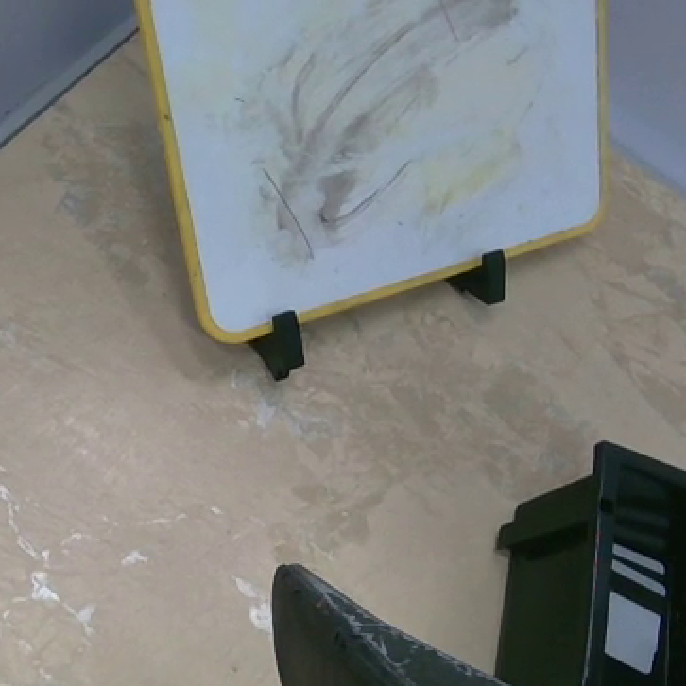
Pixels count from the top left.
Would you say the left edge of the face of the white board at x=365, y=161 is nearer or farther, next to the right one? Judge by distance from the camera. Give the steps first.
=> Normal (right, down, forward): x=0.60, y=0.08, z=-0.80
Result: nearer
